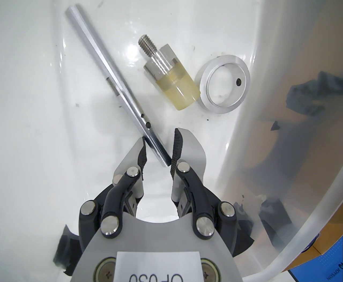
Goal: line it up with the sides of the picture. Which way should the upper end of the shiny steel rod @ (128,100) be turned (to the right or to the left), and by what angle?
Turn it 31° right.
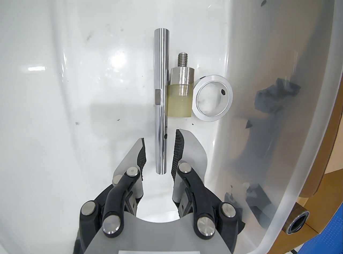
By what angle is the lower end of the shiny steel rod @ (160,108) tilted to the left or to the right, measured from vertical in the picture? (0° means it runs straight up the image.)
0°.
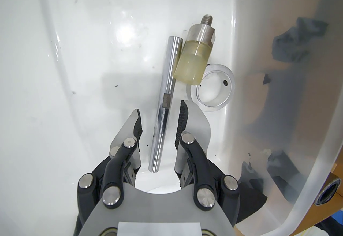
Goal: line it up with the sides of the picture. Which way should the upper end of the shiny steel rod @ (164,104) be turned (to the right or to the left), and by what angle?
Turn it 10° left.
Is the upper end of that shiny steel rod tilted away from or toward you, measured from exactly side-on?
Toward.
